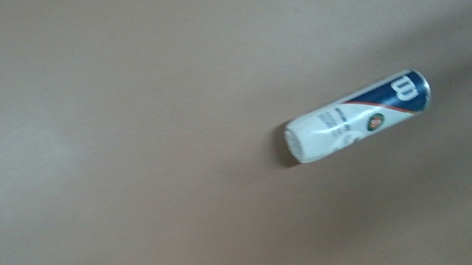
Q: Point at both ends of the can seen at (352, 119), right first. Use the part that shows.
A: (429, 85) and (288, 148)
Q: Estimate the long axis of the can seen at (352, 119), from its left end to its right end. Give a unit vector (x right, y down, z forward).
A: x=0.91, y=-0.39, z=0.16
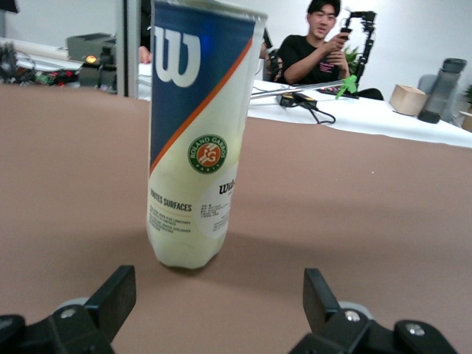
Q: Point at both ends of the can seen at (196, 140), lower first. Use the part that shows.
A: (177, 267) and (217, 1)
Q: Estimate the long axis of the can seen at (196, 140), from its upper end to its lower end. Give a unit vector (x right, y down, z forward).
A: x=-0.20, y=0.87, z=0.44
